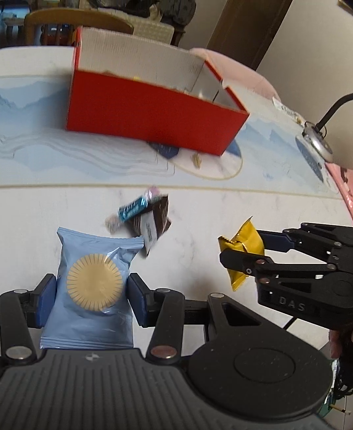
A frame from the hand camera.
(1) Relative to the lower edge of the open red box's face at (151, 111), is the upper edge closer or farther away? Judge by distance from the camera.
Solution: closer
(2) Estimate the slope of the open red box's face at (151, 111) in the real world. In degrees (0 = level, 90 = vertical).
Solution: 86°
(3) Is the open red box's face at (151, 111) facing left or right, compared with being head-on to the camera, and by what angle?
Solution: 11° right
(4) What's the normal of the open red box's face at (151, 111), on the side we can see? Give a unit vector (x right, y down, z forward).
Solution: x=0.15, y=0.89, z=-0.44
